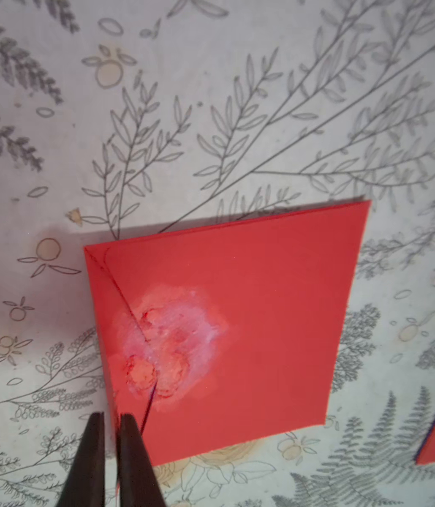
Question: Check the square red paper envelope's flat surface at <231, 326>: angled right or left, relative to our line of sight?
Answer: Right

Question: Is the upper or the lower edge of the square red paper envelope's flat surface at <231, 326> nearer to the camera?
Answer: Upper

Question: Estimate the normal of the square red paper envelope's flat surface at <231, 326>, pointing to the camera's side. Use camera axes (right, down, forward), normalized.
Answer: [0.42, 0.33, -0.85]

